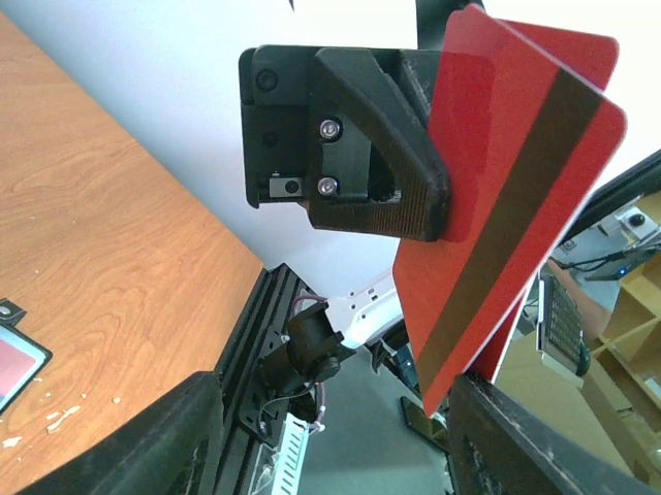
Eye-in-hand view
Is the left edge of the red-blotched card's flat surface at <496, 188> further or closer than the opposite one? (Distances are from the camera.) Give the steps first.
Normal (right, down, forward): (-0.99, 0.03, -0.14)
Result: Further.

